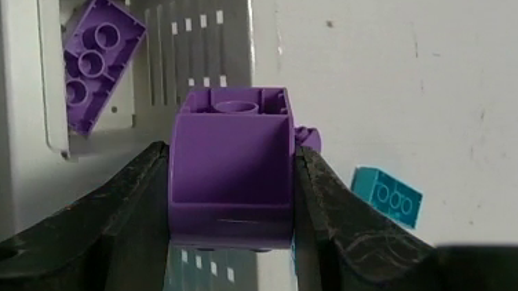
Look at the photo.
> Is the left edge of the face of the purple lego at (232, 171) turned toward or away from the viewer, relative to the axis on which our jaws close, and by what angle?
2 degrees toward
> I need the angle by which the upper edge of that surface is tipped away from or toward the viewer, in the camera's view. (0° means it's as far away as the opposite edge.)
4 degrees away
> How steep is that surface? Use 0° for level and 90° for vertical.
37 degrees
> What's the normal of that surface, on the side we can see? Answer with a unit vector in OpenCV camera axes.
(0.03, -0.12, -0.99)
